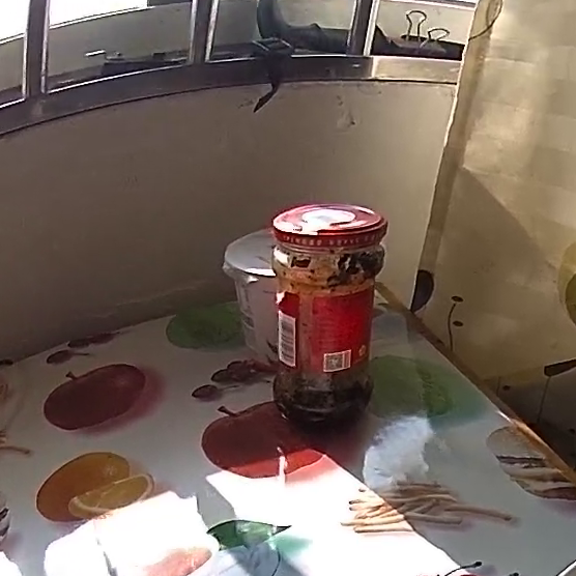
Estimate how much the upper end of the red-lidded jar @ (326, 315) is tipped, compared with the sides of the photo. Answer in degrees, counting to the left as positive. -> -2
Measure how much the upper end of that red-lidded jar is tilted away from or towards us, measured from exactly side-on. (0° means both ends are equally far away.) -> 25 degrees towards
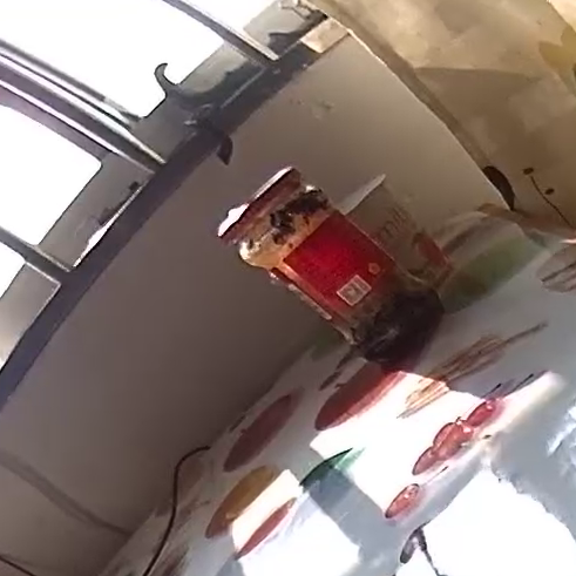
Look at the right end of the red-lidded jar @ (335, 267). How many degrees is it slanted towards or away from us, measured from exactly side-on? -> 6 degrees away
